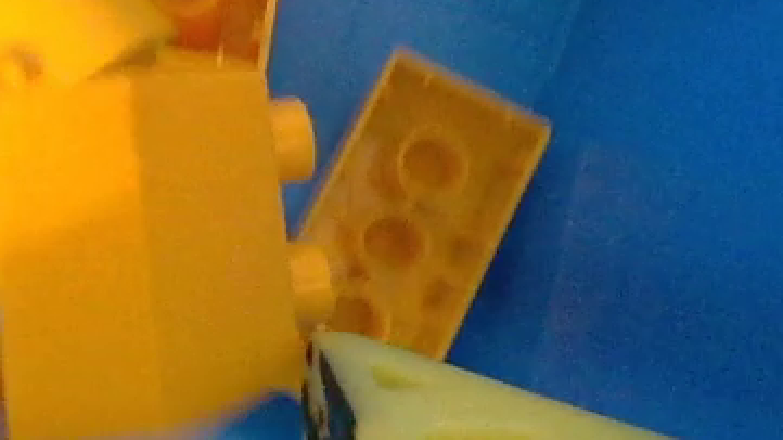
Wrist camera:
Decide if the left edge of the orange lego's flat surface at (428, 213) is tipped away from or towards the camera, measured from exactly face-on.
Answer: towards
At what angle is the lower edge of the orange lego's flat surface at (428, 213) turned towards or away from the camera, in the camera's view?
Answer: 3 degrees towards
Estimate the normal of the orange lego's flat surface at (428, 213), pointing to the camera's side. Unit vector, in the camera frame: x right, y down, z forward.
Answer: (0.11, -0.04, -0.99)
